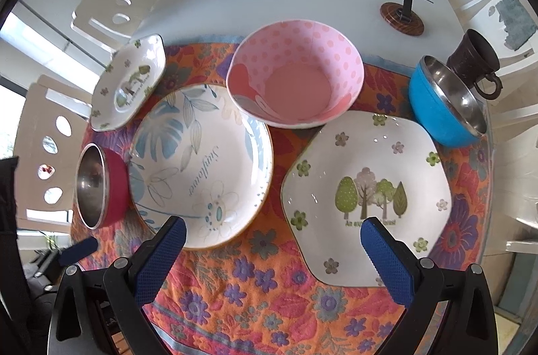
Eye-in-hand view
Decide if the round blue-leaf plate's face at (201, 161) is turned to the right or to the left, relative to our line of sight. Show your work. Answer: Normal (right, down, forward): x=-0.15, y=-0.11, z=-0.98
Result: Left
